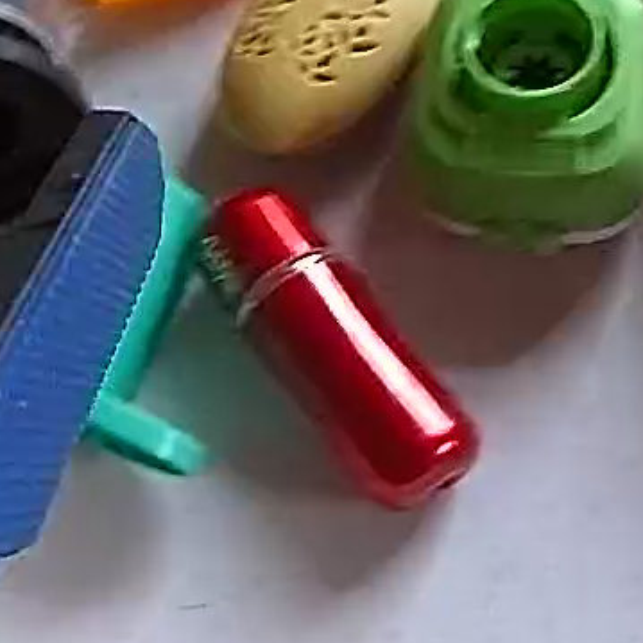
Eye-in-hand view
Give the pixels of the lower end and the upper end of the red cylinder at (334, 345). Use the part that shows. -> (444, 490) and (230, 194)
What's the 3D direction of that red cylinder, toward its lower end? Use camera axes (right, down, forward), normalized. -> [0.54, 0.79, -0.31]
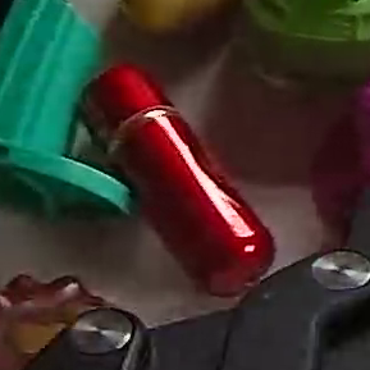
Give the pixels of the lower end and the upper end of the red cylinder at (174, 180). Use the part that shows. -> (251, 286) and (103, 70)
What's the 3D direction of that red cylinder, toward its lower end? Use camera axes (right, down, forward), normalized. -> [0.52, 0.76, -0.37]
